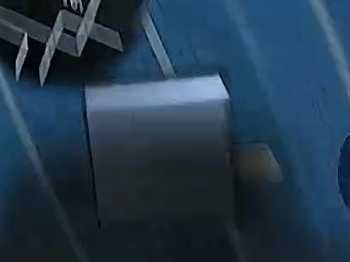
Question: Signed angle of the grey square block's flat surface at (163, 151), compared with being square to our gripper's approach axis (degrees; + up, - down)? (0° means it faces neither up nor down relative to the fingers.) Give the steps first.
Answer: Normal (right, down, forward): [-0.03, 0.20, -0.98]
Fingers: [-0.10, -0.52, 0.85]
Result: 20

